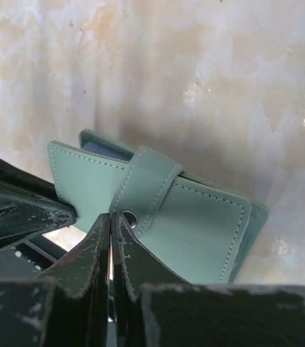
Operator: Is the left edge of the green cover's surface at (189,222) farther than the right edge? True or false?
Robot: true
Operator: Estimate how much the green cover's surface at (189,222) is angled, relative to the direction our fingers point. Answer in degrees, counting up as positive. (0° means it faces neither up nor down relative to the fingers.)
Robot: 28
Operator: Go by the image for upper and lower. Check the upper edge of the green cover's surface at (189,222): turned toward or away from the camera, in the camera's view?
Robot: toward
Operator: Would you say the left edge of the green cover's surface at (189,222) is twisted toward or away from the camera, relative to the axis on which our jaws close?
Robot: away
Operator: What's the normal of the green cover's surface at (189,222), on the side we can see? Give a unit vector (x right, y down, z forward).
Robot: (-0.33, 0.32, -0.89)
